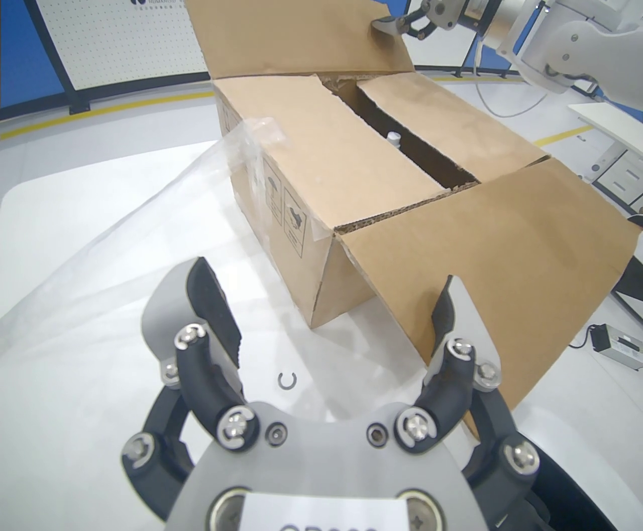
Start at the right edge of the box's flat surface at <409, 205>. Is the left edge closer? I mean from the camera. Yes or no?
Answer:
yes
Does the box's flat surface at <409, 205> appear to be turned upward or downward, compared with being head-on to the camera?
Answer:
upward
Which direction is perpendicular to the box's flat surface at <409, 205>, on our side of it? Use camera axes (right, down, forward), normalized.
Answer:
[0.15, -0.57, -0.81]
